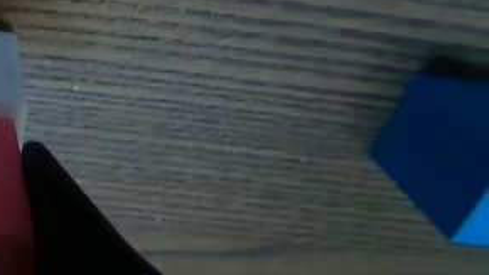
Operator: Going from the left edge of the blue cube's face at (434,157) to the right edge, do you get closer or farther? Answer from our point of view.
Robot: closer
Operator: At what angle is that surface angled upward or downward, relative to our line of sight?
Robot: upward by 4 degrees
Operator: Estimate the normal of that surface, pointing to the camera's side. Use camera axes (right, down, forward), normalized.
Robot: x=-0.86, y=-0.08, z=-0.50
